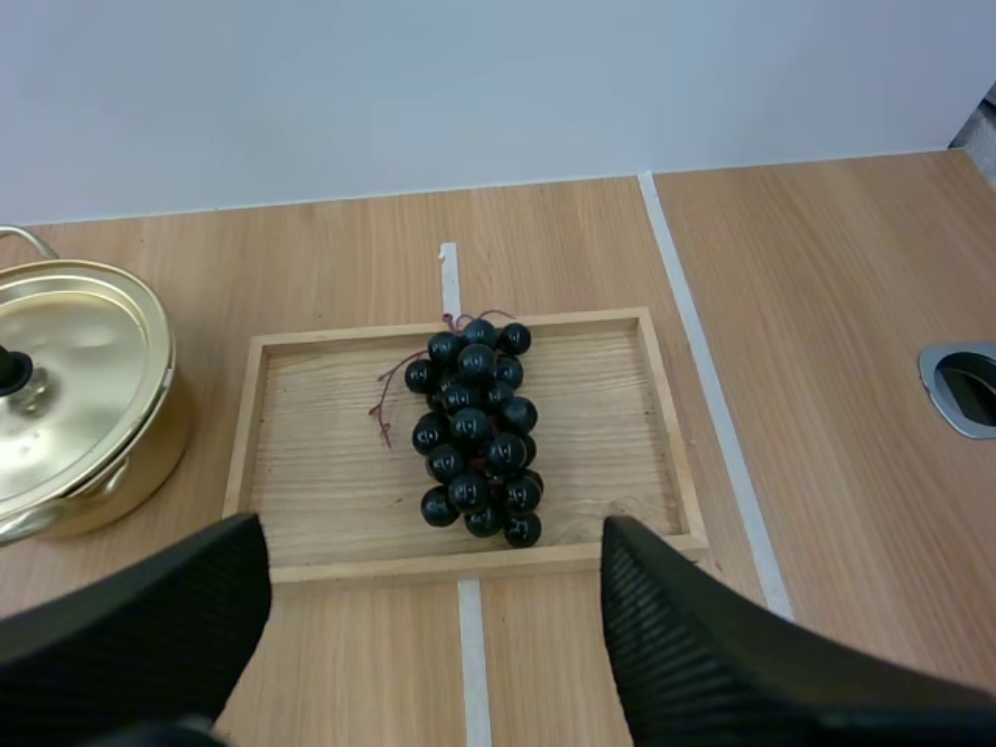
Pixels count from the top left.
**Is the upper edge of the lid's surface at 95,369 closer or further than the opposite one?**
further

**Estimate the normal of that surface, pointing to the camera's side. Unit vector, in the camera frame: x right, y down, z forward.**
x=0.02, y=-0.58, z=-0.81

